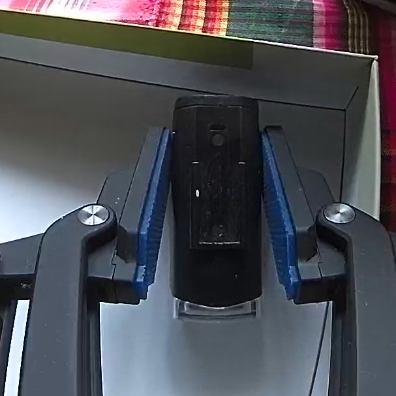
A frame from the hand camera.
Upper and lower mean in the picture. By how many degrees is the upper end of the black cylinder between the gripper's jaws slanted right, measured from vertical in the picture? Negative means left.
1
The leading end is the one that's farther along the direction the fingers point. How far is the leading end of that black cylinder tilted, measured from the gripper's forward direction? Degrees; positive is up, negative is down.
45
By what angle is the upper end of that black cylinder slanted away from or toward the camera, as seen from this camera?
7 deg away.
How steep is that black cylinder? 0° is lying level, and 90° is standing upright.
7 deg.
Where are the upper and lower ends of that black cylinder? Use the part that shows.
(219,95) and (215,306)
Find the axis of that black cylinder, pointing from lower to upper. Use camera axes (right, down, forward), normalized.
x=0.03, y=-0.99, z=0.12
